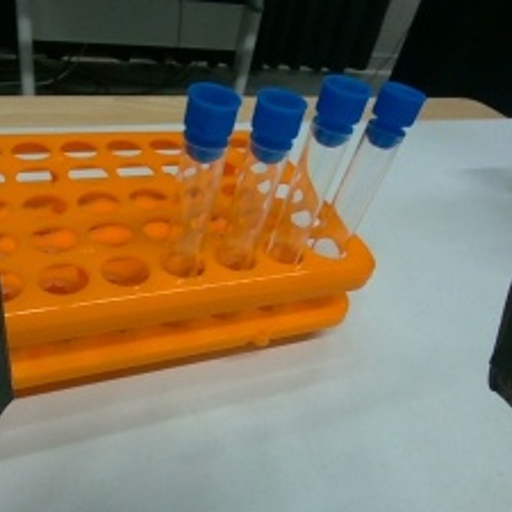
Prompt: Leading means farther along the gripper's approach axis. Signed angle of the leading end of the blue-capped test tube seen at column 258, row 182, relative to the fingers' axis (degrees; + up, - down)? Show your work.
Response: Ends: lower column 231, row 268; upper column 286, row 90
Axis, upper to lower (right, down, forward): [-0.24, 0.70, 0.67]
Fingers: [-0.10, -0.28, 0.95]
Result: -62

